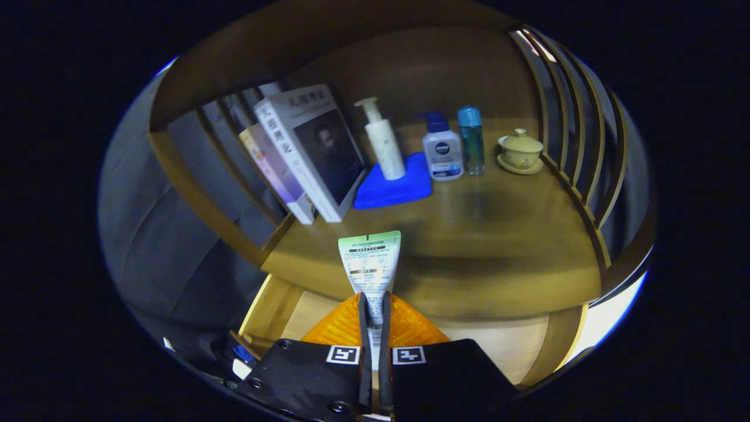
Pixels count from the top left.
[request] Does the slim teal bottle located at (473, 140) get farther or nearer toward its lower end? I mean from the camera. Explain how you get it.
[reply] Ends: lower (475, 176); upper (467, 106)
Axis, upper to lower (right, down, forward): x=0.32, y=0.70, z=0.64
Result: farther
